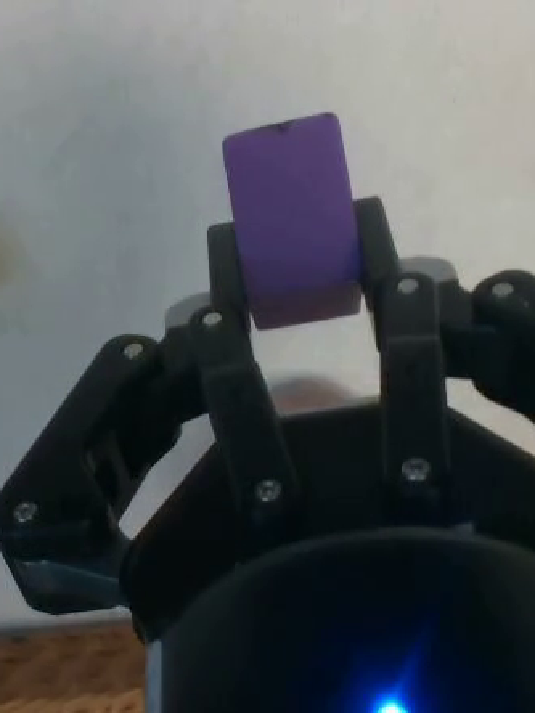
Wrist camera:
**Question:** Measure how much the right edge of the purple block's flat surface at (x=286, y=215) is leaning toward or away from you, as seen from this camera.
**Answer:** Toward me by 3 degrees

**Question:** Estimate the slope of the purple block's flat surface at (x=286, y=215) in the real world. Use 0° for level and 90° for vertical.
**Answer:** 36 degrees

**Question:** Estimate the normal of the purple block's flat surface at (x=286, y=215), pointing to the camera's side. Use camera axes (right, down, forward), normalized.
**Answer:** [-0.07, 0.01, -1.00]

